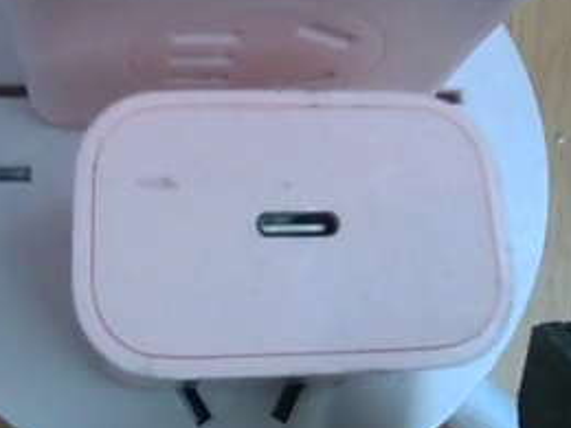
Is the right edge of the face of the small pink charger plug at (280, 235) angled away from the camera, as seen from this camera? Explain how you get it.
Normal (right, down, forward): (0.19, -0.22, -0.96)
Result: Yes.
